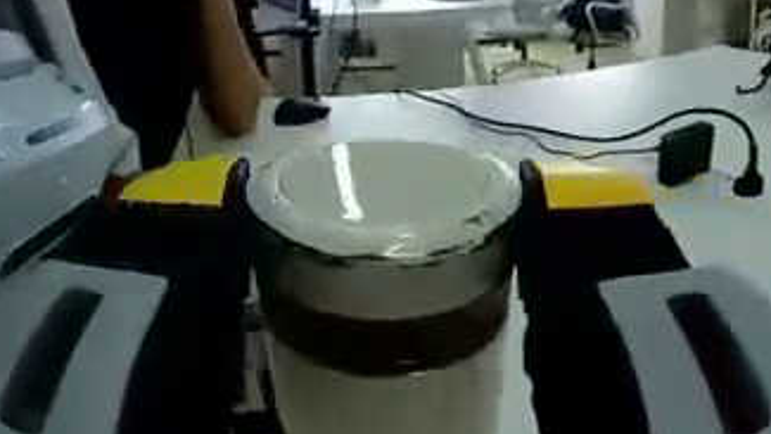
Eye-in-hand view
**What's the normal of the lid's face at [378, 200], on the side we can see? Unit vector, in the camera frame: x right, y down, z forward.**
(0.01, -0.78, -0.62)

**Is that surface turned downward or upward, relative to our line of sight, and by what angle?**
up by 53 degrees

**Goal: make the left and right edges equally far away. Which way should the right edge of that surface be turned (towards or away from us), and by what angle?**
turn it towards us by 1 degree

